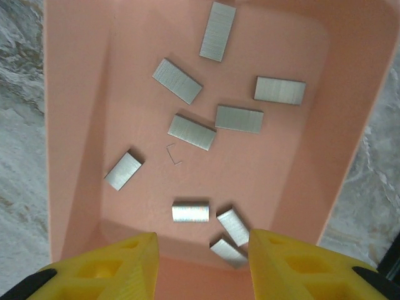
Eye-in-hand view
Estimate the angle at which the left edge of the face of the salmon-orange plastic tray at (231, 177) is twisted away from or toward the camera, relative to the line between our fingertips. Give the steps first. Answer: Normal (right, down, forward): (-0.09, 0.31, -0.95)
Line between the fingertips: (1.00, -0.02, -0.01)
Result: away by 5°
